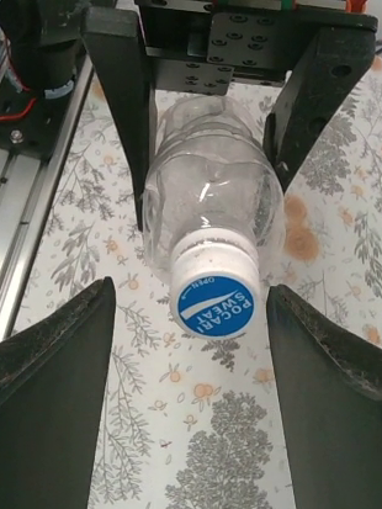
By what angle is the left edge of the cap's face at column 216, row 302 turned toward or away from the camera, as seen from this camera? 3° toward the camera
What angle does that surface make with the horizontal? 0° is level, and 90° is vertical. 61°
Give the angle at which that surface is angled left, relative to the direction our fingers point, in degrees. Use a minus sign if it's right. -1
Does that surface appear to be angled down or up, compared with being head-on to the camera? down
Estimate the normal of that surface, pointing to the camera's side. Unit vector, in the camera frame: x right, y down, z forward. x=0.00, y=0.54, z=-0.84
